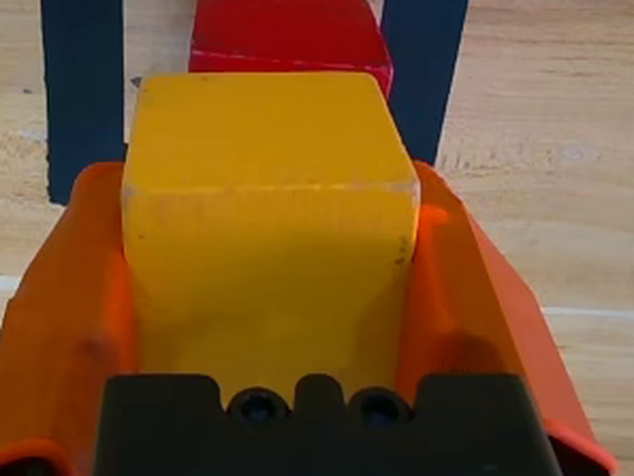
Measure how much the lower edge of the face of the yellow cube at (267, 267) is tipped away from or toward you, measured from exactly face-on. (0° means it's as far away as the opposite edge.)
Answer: Away from me by 35°.
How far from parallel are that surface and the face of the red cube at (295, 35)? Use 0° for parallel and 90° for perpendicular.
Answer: 87°.
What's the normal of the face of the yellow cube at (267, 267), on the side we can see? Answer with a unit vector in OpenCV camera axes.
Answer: x=0.11, y=0.54, z=-0.84
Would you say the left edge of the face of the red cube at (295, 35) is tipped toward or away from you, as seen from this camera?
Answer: Toward me.
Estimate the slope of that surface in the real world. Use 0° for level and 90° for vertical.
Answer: 89°.
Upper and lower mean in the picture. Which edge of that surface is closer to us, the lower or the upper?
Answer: The lower edge.
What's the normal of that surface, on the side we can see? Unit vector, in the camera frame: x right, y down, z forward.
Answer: x=0.12, y=-0.81, z=-0.57
